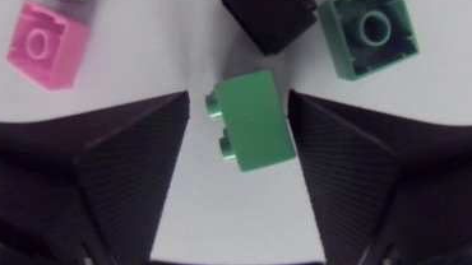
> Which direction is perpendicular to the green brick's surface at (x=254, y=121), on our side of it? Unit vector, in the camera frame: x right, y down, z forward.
x=-0.08, y=0.26, z=-0.96
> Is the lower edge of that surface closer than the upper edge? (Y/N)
N
